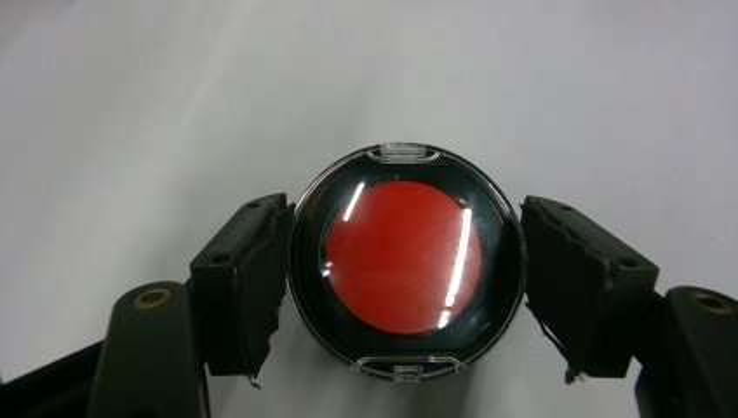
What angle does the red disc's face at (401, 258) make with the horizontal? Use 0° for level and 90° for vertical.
1°
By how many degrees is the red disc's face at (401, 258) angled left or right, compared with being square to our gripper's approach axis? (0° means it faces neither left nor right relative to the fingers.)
1° right
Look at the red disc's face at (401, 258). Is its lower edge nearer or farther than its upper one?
Nearer
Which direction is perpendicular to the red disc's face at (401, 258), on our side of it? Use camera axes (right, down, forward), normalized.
x=0.02, y=-0.32, z=-0.95
